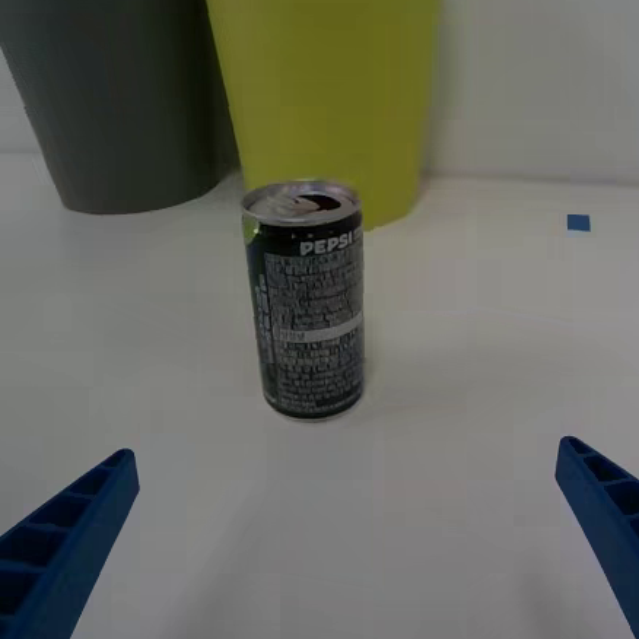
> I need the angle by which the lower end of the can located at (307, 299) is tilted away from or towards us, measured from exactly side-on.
away by 29 deg
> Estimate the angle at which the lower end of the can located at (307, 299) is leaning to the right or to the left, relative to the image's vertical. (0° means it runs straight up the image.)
right by 4 deg
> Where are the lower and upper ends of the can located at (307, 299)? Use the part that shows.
(315, 418) and (299, 181)
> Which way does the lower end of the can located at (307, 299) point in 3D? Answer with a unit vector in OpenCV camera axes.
(0.05, 0.87, 0.49)
